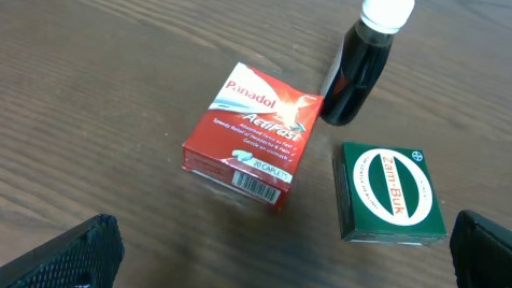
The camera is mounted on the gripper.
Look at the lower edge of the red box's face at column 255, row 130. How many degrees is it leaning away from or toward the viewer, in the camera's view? 35 degrees toward the viewer.
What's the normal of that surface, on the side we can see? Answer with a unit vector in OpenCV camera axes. x=0.16, y=-0.54, z=-0.83
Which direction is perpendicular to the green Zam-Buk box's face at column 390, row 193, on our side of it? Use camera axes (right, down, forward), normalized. x=0.15, y=-0.53, z=-0.83
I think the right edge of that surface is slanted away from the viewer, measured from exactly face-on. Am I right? Yes.
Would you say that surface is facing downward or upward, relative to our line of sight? Upward.
